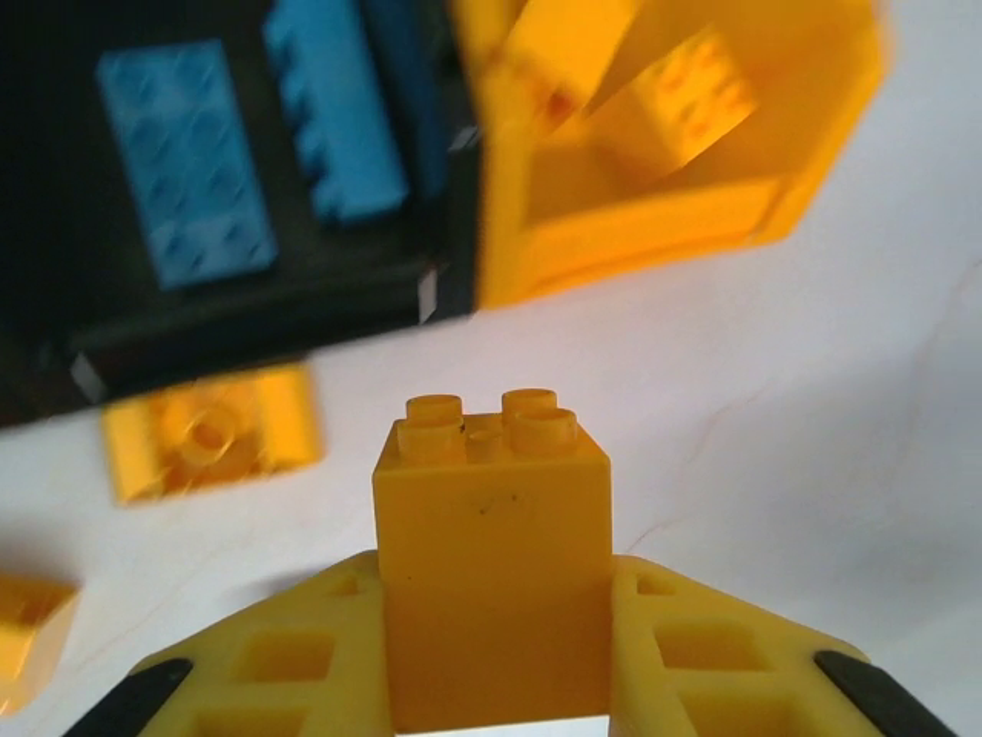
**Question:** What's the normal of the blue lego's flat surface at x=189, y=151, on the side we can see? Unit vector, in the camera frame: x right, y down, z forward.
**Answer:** x=0.30, y=0.03, z=-0.95

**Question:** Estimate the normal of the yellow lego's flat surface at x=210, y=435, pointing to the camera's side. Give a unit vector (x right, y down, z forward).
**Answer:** x=0.27, y=0.01, z=-0.96

